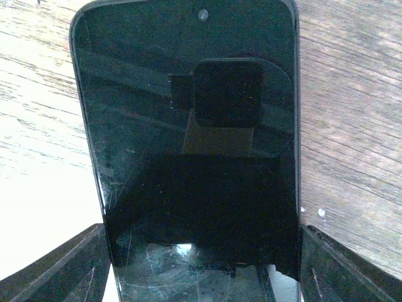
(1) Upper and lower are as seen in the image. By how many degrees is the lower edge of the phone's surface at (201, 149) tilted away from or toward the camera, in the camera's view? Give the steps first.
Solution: Normal (right, down, forward): [-0.05, 0.19, -0.98]
Result: 11 degrees away.
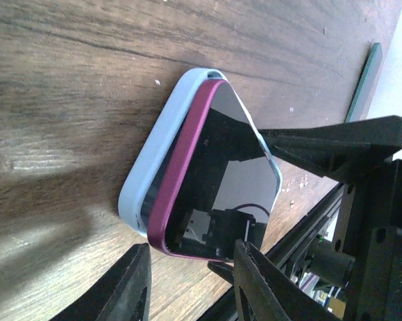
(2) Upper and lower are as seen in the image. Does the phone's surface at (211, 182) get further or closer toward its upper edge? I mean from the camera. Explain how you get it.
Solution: Normal (right, down, forward): [0.82, 0.16, -0.55]
Result: Closer.
